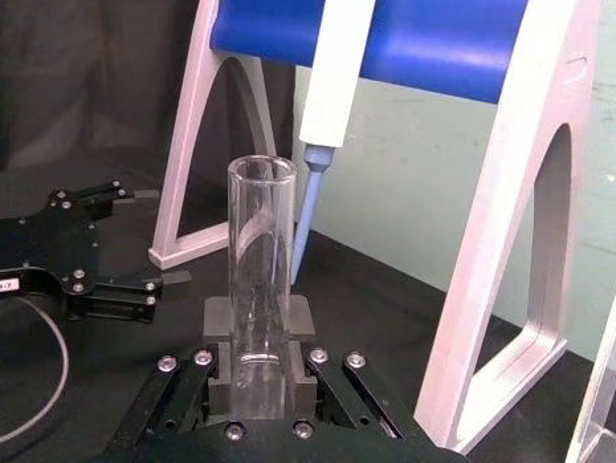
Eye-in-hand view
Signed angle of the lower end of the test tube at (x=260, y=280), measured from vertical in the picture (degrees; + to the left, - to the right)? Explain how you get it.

Ends: lower (x=256, y=420); upper (x=264, y=155)
Result: 2

